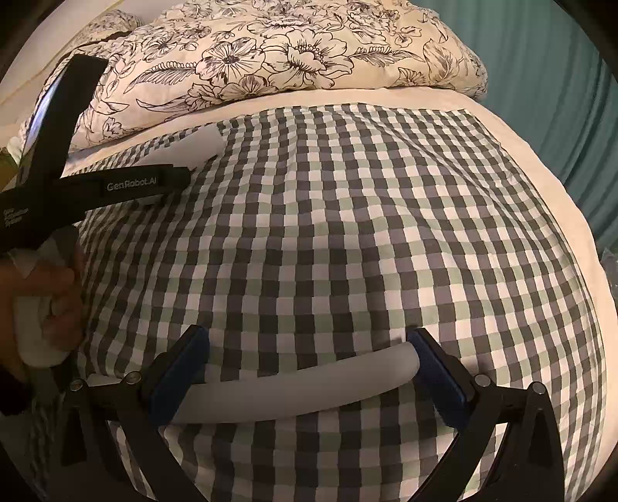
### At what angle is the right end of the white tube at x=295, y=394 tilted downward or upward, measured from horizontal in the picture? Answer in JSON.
{"direction": "up", "degrees": 12}

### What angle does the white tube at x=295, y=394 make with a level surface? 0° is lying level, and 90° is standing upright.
1 degree

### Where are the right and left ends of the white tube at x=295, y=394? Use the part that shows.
x=417, y=356 and x=168, y=407

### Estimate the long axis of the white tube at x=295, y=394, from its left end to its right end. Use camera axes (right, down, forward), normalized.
[0.97, -0.24, 0.06]

